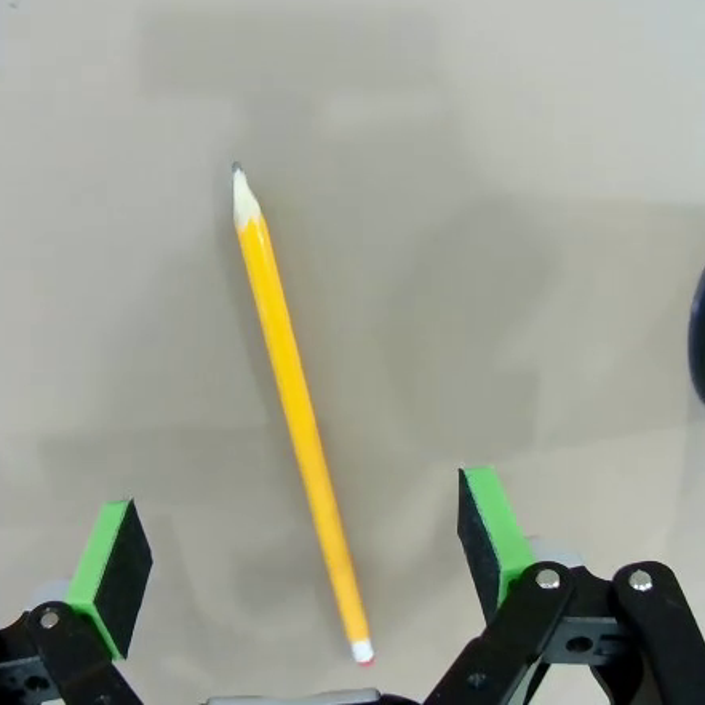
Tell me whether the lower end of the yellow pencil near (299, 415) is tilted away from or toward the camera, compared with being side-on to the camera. away
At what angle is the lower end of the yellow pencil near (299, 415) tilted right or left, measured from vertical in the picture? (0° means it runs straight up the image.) 15° right
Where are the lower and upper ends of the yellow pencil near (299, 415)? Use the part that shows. (365, 664) and (235, 165)
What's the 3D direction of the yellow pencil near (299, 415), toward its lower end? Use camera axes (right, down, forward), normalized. x=0.19, y=0.91, z=0.37
